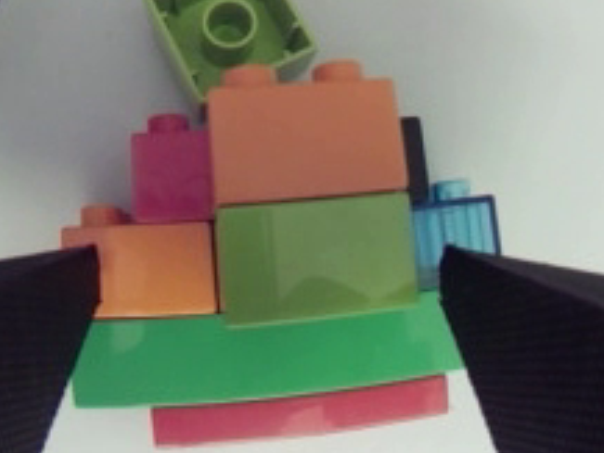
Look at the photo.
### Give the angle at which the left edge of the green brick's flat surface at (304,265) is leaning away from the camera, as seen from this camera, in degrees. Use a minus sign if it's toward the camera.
-4

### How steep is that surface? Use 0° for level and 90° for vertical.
8 deg

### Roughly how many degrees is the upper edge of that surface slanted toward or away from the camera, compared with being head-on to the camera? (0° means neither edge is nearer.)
6 deg toward

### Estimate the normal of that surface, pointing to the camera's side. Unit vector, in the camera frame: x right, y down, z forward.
x=0.06, y=0.05, z=-1.00

